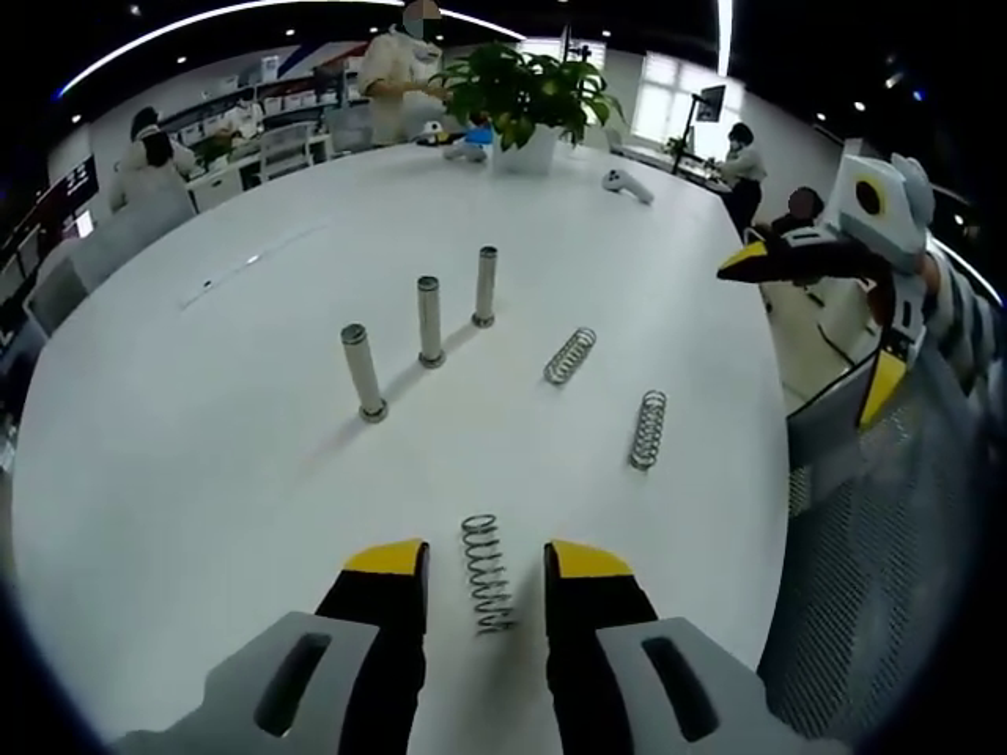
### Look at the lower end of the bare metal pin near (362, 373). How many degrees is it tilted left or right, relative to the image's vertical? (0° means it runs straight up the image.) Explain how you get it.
Ends: lower (377, 421); upper (349, 324)
Result: 16 degrees right.

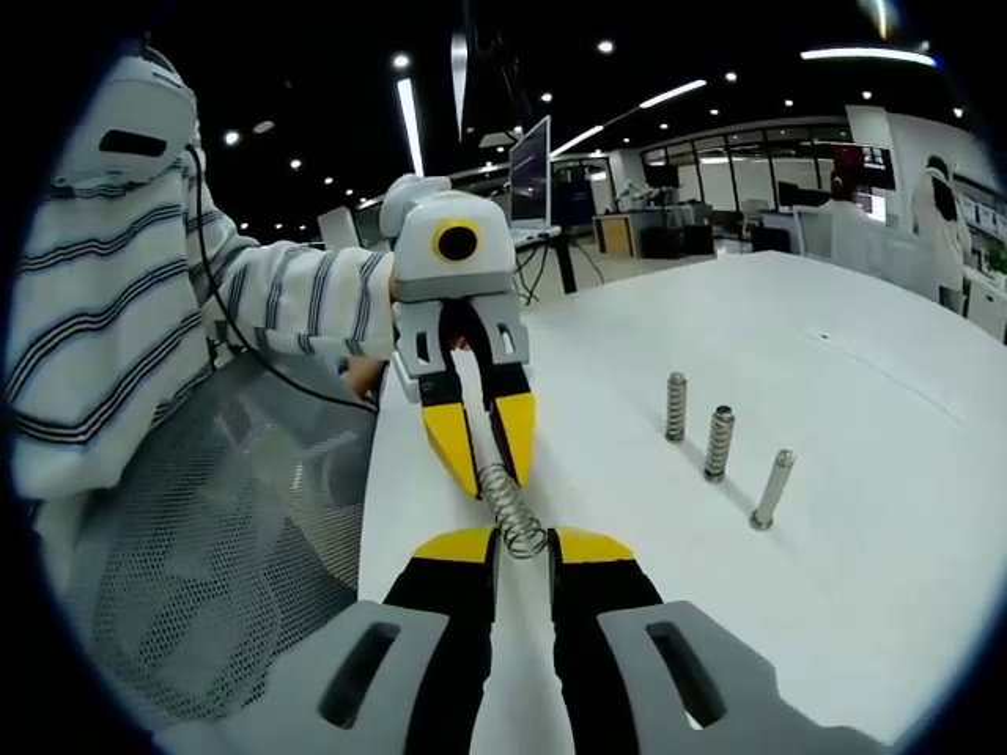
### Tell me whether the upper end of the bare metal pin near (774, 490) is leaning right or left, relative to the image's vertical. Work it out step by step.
Ends: upper (788, 450); lower (757, 530)
Result: Right.

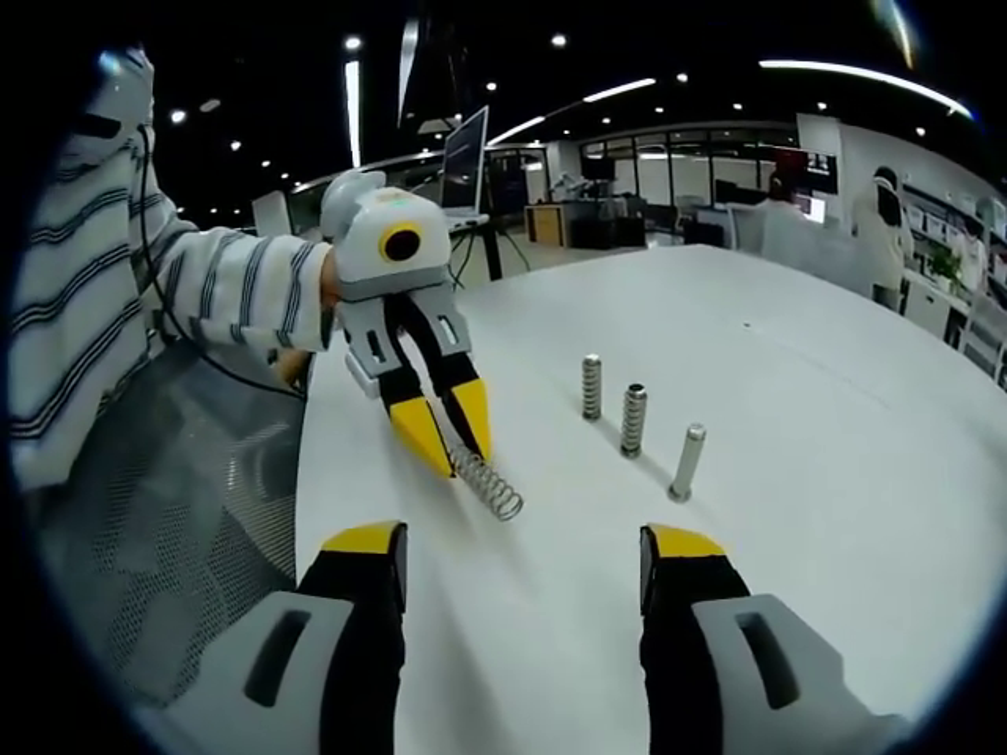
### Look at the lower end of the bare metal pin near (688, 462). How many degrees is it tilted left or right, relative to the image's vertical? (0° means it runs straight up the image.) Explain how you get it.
Ends: lower (676, 501); upper (699, 424)
Result: 17 degrees left.

